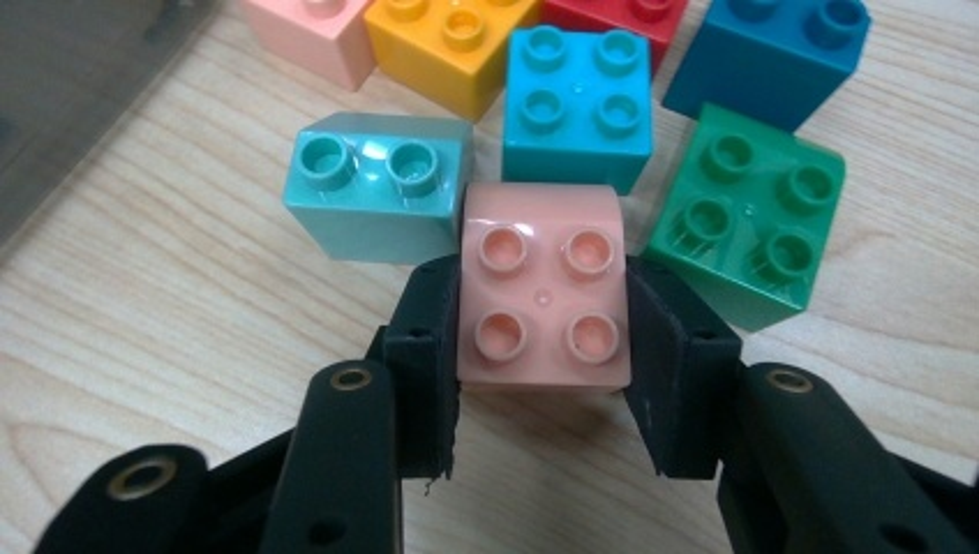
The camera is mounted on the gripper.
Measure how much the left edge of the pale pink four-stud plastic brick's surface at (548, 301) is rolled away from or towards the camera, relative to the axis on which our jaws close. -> towards by 3 degrees
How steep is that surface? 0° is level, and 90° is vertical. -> 4 degrees
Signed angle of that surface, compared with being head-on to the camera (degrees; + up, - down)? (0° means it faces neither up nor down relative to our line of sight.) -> 13
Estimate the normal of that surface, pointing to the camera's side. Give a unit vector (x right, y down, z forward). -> [0.06, -0.26, -0.96]
